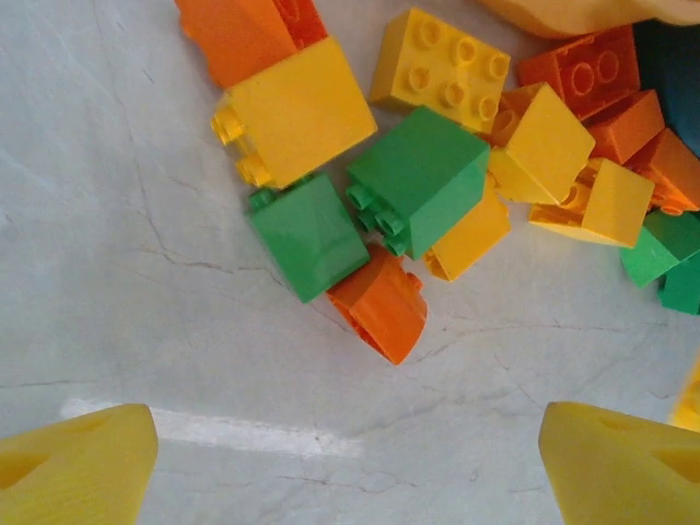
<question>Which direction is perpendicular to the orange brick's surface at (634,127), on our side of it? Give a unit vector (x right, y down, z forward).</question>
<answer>[0.39, 0.20, -0.90]</answer>
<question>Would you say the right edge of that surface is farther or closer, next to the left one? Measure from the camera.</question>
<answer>Farther</answer>
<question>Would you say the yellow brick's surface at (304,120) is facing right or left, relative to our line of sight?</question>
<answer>Right</answer>
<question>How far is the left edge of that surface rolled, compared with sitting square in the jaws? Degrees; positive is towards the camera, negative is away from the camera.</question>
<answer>22</answer>
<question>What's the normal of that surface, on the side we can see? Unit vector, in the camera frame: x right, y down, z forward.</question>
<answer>[0.38, 0.19, -0.90]</answer>
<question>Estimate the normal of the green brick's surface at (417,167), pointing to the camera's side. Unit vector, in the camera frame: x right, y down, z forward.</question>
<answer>[-0.19, -0.46, -0.87]</answer>
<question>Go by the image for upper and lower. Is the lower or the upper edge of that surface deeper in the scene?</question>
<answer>The upper edge</answer>
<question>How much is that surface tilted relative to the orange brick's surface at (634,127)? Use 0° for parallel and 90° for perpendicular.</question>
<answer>52 degrees</answer>
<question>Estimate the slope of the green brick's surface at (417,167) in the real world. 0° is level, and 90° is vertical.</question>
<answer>51 degrees</answer>
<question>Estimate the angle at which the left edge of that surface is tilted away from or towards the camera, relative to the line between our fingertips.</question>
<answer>11 degrees away from the camera</answer>
